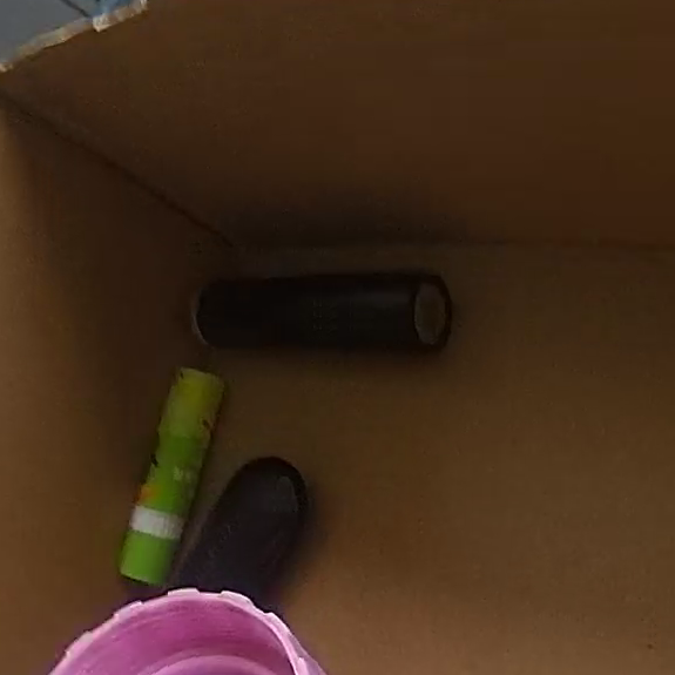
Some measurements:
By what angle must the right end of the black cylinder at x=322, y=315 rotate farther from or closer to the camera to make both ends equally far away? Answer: Turn it farther from the camera by 38 deg
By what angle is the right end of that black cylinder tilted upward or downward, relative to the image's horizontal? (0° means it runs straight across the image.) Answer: Downward by 1 deg
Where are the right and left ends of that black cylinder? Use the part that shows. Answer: x=451, y=320 and x=194, y=314
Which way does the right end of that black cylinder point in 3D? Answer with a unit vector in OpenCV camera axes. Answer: (0.81, 0.03, -0.59)
